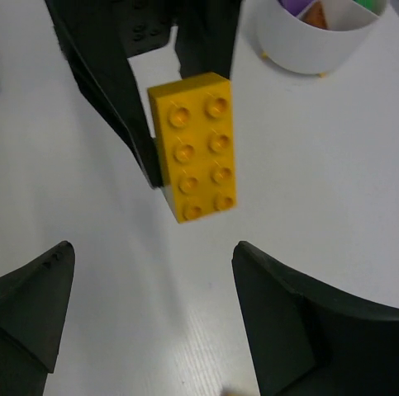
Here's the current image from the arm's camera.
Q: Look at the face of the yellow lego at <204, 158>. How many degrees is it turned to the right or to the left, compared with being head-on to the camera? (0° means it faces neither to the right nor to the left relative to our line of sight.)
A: to the right by 18°
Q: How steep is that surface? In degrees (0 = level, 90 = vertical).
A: 50°
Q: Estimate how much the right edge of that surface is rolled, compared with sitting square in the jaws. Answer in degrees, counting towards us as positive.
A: -9
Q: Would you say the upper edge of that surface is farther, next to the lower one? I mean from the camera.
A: no
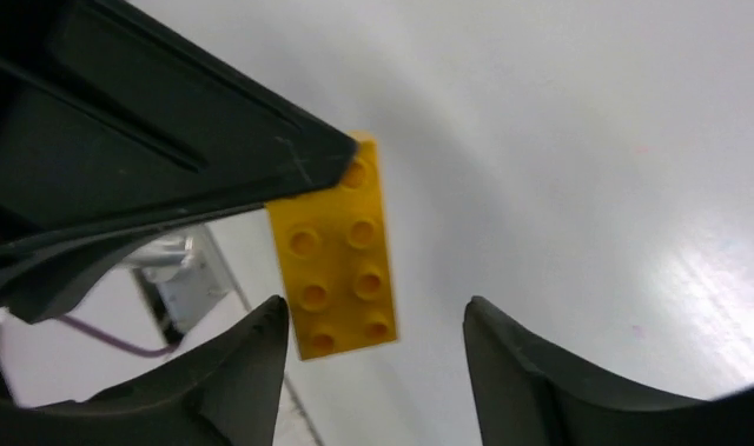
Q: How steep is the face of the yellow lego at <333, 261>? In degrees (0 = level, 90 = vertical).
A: 40°
